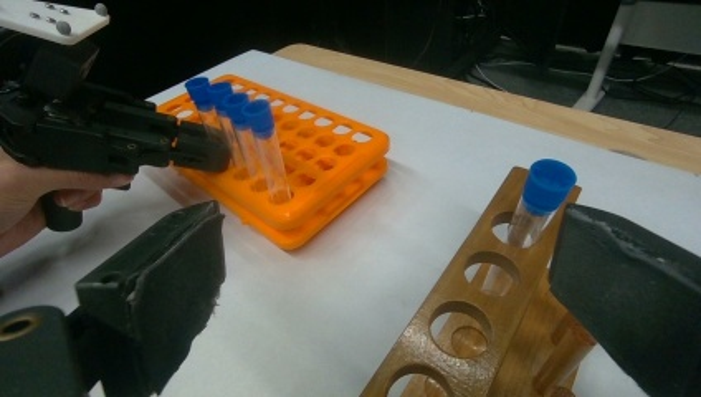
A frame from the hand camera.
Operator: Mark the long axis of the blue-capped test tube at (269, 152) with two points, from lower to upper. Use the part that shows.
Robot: (282, 202) and (255, 99)
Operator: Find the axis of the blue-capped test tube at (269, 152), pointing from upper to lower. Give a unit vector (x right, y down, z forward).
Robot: [0.03, 0.67, 0.74]
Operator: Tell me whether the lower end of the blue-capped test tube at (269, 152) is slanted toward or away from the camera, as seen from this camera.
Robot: Away
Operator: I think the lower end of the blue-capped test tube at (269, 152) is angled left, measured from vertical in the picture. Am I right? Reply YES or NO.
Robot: NO
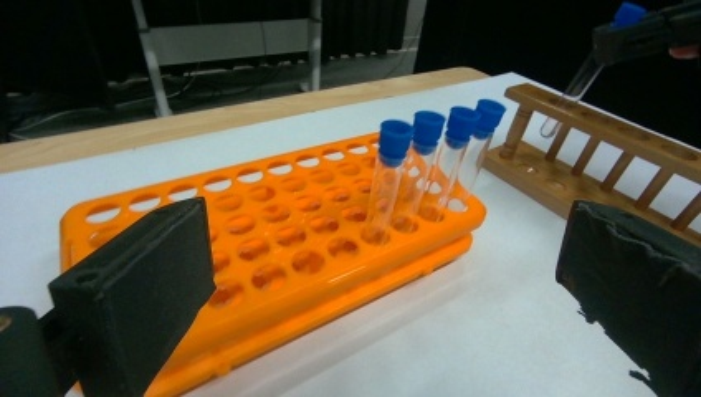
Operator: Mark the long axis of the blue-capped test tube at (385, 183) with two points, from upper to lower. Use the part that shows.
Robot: (398, 121) and (372, 243)
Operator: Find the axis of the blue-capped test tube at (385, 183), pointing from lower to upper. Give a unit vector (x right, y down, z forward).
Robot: [0.09, -0.71, -0.70]
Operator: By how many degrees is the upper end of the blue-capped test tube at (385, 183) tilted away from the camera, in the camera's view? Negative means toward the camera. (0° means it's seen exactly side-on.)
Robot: -42
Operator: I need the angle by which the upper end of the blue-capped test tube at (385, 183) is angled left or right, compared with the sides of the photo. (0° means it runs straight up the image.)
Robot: Right by 12°
